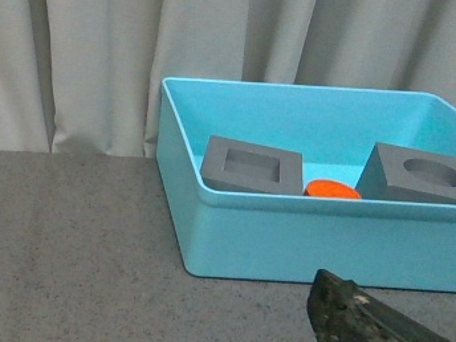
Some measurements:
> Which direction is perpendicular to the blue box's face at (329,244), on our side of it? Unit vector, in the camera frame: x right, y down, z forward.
(0.21, 0.62, -0.75)
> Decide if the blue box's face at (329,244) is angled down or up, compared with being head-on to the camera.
Down.
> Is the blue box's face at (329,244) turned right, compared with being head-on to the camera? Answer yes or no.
Yes.
